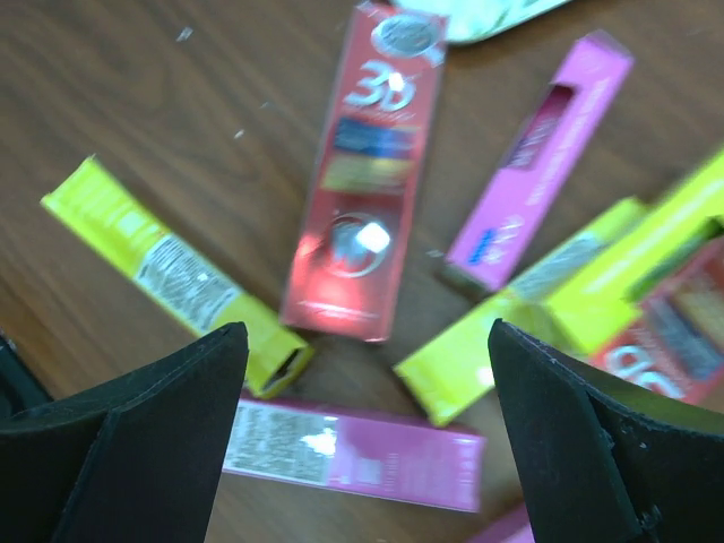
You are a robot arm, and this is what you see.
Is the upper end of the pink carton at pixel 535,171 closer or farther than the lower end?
farther
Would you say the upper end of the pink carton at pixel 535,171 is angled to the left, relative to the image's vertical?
no
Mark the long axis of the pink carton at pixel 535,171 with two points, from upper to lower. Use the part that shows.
615,36 and 469,281
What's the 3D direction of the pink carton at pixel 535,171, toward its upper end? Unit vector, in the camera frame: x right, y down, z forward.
(0.54, -0.83, 0.16)
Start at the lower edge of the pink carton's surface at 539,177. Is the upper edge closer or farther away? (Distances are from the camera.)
farther away
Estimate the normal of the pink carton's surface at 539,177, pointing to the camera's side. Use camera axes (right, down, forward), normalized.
(-0.09, -0.22, -0.97)
